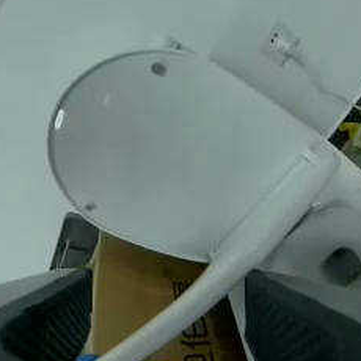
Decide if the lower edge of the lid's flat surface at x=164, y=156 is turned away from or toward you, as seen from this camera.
Away from me.

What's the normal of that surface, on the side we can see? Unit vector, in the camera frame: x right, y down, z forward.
(0.07, 0.60, -0.80)

